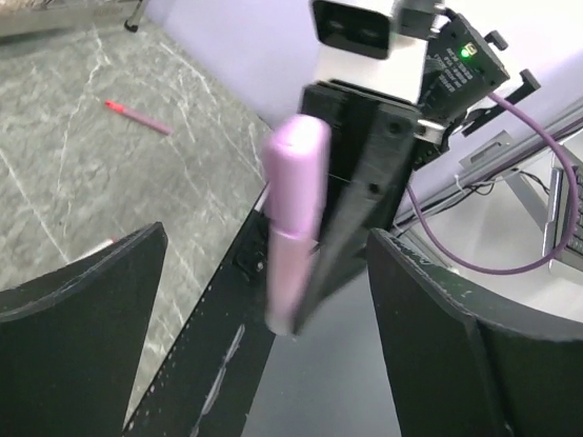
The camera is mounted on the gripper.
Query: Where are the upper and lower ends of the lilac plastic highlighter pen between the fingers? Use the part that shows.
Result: (x=302, y=115) and (x=282, y=334)
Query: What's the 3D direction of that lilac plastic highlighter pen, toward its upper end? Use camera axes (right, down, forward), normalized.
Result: x=0.06, y=-0.74, z=-0.67
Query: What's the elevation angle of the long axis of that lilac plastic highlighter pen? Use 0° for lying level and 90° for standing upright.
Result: 54 deg
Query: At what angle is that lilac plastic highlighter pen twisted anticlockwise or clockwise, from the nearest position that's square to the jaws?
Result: 3 deg clockwise
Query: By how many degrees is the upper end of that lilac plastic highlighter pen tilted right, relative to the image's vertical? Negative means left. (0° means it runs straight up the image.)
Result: 5
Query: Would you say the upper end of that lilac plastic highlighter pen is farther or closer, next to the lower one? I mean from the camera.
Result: Closer
